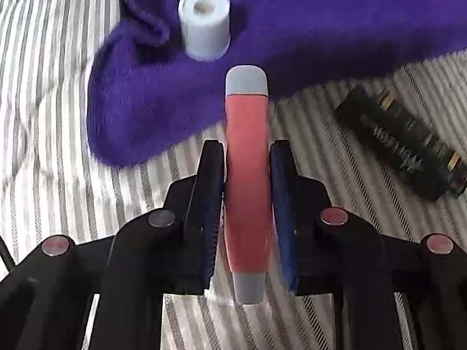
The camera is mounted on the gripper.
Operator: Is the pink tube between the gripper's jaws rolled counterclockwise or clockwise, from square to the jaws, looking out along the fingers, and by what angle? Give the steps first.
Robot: Ends: upper (245, 65); lower (249, 304)
Axis, lower to upper (right, down, forward): [0.00, -0.99, 0.15]
Fingers: [0.02, -0.56, 0.83]
Result: Counterclockwise by 1 deg.
